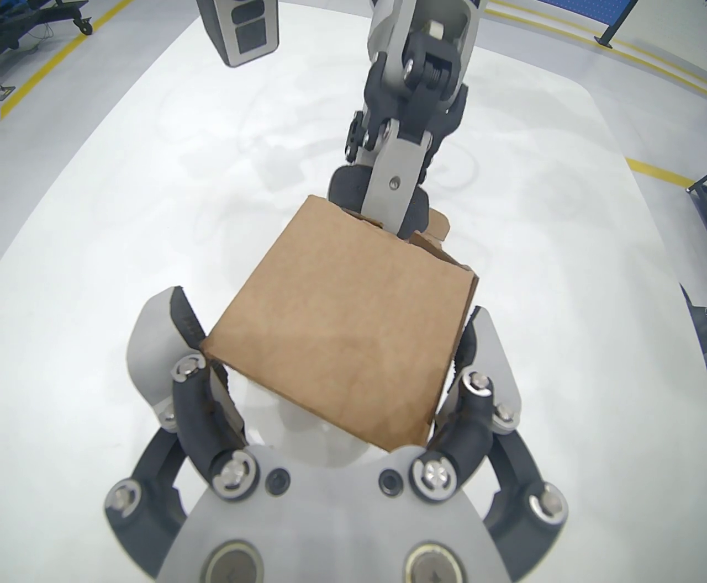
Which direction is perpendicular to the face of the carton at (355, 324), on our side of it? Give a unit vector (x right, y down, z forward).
(0.21, -0.42, -0.88)
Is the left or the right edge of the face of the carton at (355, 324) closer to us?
left
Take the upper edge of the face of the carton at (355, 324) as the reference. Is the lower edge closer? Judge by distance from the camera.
yes
